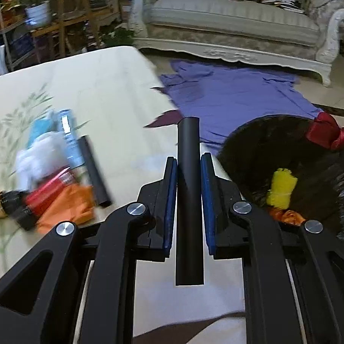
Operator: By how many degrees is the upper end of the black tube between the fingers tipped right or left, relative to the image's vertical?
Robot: left by 1°
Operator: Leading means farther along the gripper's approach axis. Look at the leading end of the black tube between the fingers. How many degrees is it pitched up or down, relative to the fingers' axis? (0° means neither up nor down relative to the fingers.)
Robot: up by 31°
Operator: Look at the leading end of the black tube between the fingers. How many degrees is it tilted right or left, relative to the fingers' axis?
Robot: 0°
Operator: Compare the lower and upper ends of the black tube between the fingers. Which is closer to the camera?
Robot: the lower end
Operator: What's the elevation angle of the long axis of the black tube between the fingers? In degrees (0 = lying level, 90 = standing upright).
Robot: 9°
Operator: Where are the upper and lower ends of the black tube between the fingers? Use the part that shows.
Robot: (x=188, y=117) and (x=190, y=285)
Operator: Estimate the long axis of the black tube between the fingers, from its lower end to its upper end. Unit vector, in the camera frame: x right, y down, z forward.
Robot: [0.03, -0.89, 0.46]
